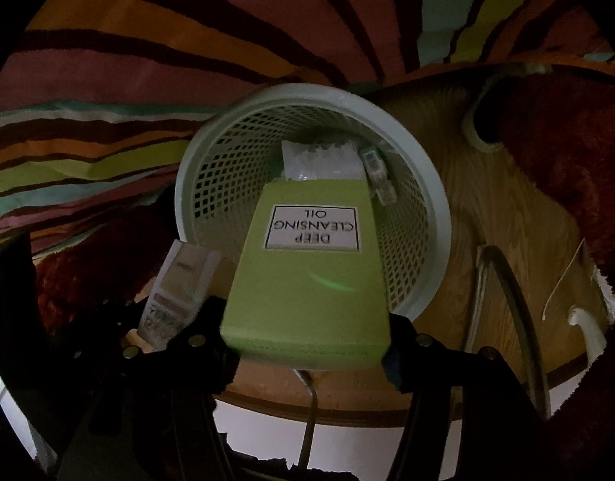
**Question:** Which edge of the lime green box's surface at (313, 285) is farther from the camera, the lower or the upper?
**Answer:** the upper edge

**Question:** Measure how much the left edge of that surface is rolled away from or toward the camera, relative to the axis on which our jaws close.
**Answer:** 0 degrees

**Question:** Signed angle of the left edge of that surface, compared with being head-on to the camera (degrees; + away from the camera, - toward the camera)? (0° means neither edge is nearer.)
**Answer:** 0

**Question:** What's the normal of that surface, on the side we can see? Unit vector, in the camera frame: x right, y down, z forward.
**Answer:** [-0.01, -0.63, -0.78]

